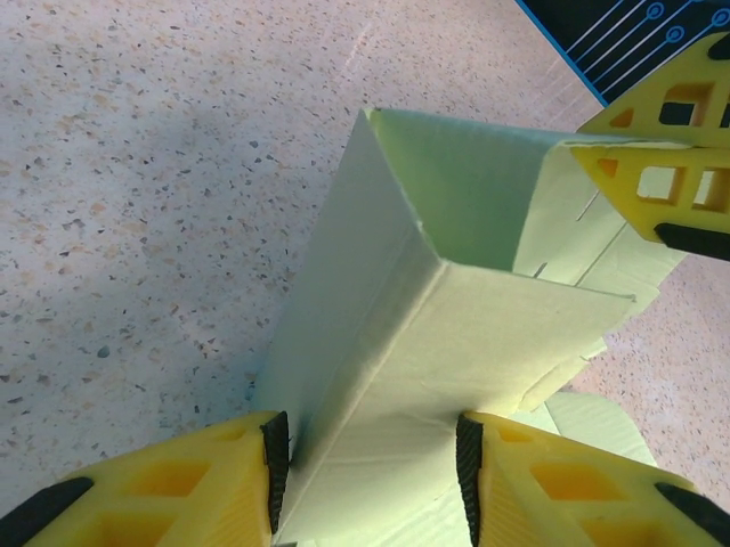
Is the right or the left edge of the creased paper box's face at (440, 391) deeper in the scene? Right
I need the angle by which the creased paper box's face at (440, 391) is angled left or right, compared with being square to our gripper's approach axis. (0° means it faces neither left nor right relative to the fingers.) 19 degrees right
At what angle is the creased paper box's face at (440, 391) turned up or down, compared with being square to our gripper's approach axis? 16 degrees down
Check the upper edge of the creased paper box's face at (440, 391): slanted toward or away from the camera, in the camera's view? Toward
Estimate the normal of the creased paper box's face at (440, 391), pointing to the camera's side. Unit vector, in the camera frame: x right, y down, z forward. (0.30, 0.65, -0.70)
